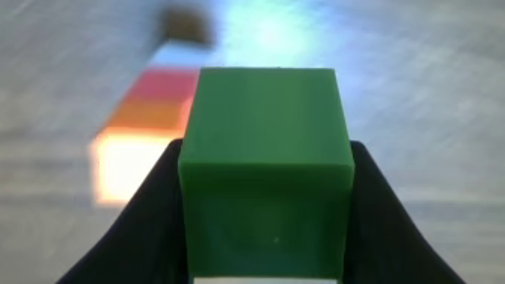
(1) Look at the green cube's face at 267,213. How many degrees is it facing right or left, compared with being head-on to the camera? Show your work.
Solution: Normal (right, down, forward): (-0.03, 0.49, -0.87)
Result: 0 deg.
